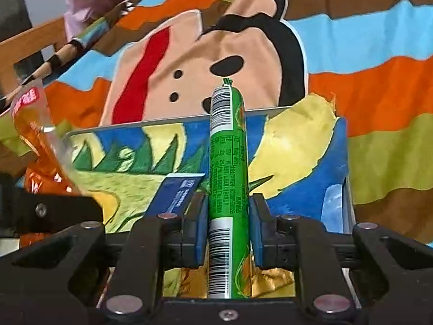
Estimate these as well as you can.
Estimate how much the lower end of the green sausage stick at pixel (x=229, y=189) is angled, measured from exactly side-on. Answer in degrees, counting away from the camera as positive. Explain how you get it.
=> Ends: lower (x=230, y=298); upper (x=228, y=78)
Axis, upper to lower (right, down, forward): (-0.02, 0.83, -0.56)
Result: -33
